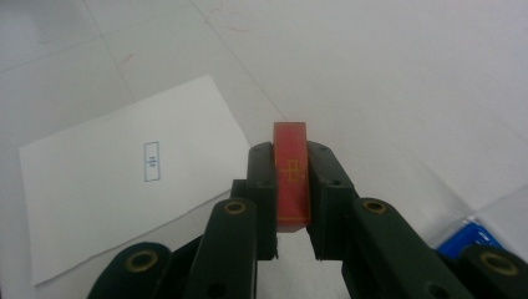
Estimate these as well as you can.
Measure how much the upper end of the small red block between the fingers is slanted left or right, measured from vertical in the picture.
3° left
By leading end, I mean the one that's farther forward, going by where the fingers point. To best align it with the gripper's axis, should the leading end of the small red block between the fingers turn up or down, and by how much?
turn it 48° down
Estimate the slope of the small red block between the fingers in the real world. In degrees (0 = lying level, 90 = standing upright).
4°
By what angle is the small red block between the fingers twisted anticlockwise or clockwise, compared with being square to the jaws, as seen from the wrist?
1° anticlockwise
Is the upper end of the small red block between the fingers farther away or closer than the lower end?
farther away
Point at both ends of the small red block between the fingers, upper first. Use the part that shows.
x=288, y=122 and x=294, y=231
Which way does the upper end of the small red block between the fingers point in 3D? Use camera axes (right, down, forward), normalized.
x=-0.01, y=-0.91, z=0.40
